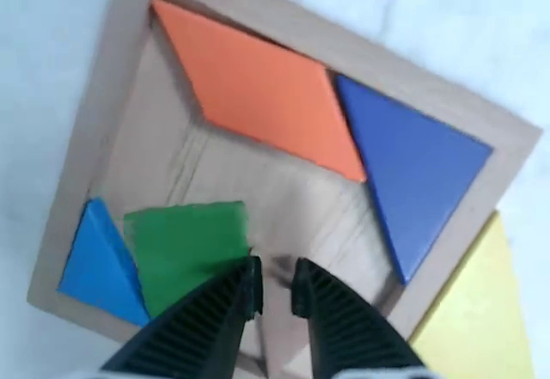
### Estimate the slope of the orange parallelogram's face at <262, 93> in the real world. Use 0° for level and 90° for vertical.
1°

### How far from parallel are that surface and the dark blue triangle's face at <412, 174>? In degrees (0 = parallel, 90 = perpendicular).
4°

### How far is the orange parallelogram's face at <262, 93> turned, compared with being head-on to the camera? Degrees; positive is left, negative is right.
8

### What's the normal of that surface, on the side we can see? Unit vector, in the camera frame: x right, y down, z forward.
[-0.10, 0.33, -0.94]

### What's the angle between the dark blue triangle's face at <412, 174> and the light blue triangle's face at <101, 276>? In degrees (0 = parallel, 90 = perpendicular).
4°

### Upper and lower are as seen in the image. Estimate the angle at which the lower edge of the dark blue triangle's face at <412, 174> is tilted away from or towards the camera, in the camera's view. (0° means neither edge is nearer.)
Away from the camera by 14°

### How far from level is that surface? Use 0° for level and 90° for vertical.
3°

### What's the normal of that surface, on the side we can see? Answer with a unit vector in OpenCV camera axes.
[-0.08, 0.27, -0.96]

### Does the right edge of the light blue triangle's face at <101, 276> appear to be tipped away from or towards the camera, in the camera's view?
Towards the camera

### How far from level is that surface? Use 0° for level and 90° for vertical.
2°

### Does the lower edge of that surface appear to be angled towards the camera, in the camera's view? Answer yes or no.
No

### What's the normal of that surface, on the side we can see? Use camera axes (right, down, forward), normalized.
[-0.12, 0.33, -0.94]

